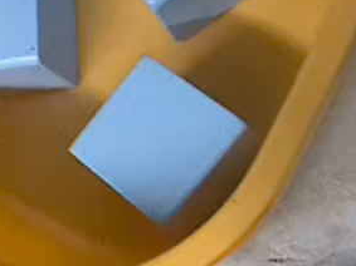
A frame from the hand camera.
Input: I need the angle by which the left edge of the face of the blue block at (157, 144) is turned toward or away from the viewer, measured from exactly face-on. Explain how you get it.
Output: Normal (right, down, forward): [-0.17, -0.14, -0.97]
Result: Away by 11 degrees
